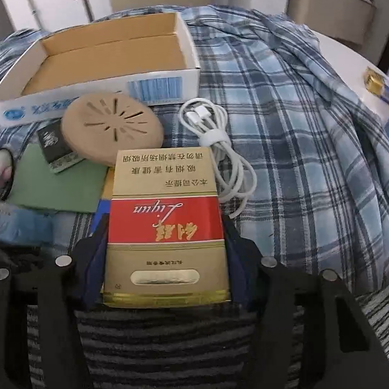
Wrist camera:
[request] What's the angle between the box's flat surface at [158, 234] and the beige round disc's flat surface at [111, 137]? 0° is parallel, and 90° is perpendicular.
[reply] 23 degrees
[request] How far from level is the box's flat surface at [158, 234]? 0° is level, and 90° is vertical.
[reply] 1 degree
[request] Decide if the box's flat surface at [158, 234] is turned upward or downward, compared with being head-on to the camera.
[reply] up
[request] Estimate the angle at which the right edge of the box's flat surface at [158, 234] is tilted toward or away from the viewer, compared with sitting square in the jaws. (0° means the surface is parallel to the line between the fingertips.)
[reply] toward by 3 degrees
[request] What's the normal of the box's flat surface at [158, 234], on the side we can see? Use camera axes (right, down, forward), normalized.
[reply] x=0.06, y=-0.48, z=-0.87
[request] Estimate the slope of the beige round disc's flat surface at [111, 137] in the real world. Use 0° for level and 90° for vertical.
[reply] 24 degrees
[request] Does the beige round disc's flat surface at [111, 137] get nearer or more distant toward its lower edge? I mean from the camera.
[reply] nearer
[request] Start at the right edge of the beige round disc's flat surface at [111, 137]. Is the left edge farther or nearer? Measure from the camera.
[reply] nearer
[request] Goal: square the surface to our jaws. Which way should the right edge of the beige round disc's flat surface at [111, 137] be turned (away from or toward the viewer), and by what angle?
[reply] turn it toward the viewer by 19 degrees
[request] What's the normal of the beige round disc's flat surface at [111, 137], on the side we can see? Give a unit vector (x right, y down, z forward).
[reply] x=0.44, y=-0.51, z=-0.74
